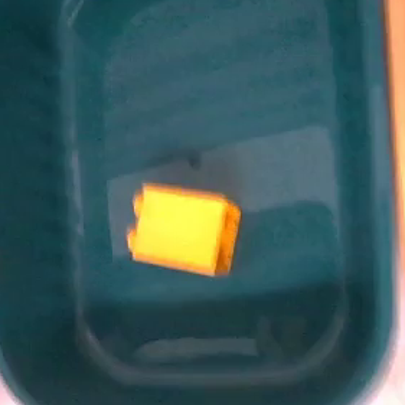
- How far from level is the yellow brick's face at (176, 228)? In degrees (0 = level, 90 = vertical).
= 0 degrees
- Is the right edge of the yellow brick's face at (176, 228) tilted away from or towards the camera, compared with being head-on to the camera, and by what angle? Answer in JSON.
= {"direction": "towards", "degrees": 17}
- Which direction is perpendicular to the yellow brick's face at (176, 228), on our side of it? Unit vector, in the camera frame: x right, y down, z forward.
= [-0.25, -0.11, -0.96]
